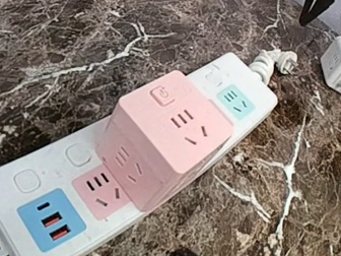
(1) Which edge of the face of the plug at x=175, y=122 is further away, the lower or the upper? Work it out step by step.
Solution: Normal (right, down, forward): x=0.37, y=-0.55, z=-0.75
Result: The upper edge
